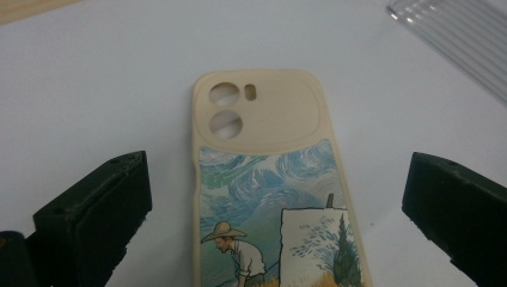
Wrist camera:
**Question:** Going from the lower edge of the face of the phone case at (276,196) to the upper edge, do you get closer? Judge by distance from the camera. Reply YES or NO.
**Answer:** NO

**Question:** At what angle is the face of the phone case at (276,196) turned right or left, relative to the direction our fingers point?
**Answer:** right by 7°

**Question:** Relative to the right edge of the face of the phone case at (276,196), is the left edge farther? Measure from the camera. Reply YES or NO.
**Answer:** NO

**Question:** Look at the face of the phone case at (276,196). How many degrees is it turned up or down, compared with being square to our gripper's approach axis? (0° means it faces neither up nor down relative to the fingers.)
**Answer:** up by 44°

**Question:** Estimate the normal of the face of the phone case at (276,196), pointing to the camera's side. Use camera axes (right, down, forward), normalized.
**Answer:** [0.08, -0.45, -0.89]

